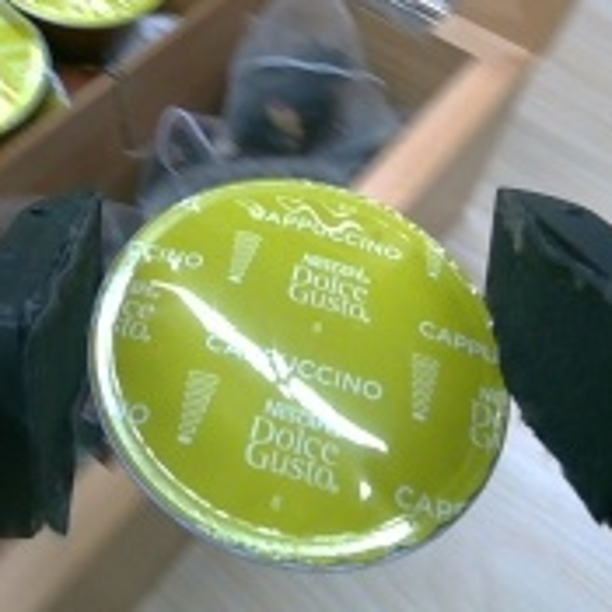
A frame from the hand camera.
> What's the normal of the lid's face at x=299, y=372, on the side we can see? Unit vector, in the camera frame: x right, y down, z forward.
x=0.16, y=-0.42, z=-0.89
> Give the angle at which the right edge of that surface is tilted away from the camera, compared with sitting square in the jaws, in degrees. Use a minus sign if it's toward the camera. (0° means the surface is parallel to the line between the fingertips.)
4
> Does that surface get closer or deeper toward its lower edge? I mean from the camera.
closer
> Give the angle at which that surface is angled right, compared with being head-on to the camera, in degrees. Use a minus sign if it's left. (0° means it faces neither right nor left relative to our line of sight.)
10
